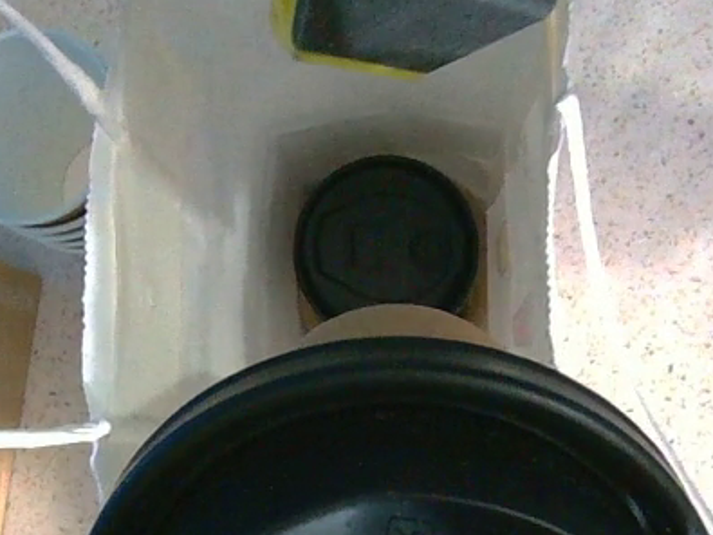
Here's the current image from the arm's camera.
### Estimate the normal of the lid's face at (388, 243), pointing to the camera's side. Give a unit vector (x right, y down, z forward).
x=-0.10, y=-0.13, z=-0.99

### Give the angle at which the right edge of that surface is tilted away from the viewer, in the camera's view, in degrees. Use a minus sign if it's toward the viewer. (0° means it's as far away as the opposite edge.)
-3

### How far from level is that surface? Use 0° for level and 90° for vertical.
6°

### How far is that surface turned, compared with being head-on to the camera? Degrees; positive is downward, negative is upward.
-10

